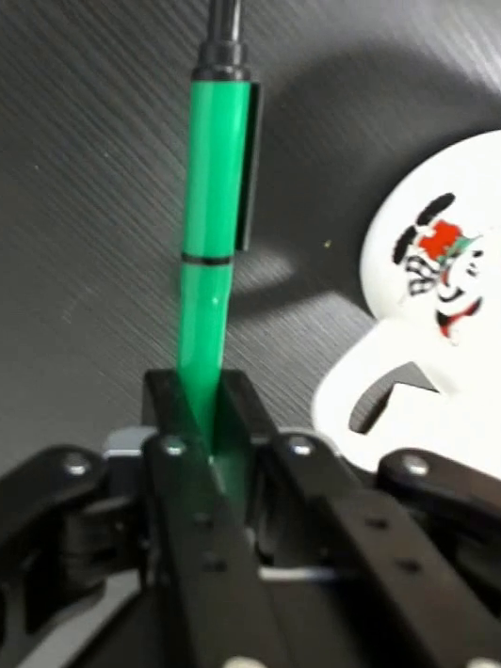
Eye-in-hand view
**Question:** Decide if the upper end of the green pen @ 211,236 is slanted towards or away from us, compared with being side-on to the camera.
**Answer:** towards

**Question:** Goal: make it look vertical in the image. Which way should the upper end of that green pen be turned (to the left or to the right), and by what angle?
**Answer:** turn it 5 degrees left

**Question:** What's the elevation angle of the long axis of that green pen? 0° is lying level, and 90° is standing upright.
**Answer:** 11 degrees

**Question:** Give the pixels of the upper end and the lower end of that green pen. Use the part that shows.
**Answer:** 230,0 and 194,450

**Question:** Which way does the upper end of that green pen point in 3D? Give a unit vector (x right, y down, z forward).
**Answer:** x=0.10, y=-0.91, z=-0.40

